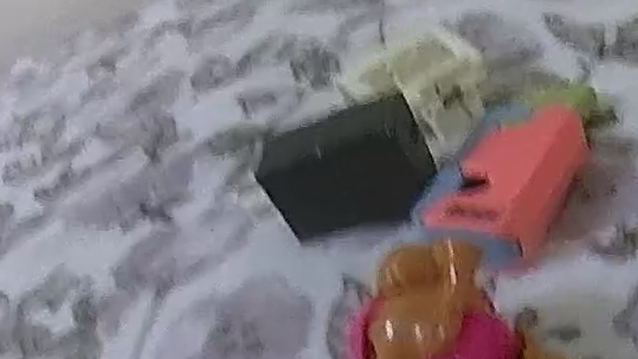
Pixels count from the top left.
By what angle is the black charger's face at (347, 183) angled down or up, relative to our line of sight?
down by 37°
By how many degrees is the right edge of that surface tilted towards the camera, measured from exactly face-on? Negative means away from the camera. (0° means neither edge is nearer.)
11
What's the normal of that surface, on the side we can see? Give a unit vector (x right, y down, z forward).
(-0.18, 0.59, -0.79)
